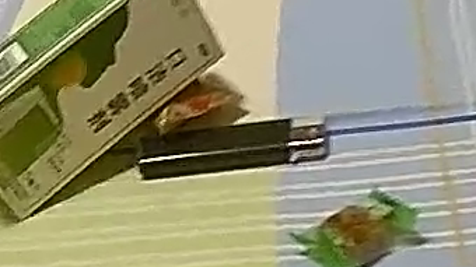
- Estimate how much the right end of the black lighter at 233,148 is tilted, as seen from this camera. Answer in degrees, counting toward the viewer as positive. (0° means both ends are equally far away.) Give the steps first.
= Ends: right 332,137; left 135,159
Axis, left to right (right, down, forward): (0.99, -0.11, -0.04)
Result: 3
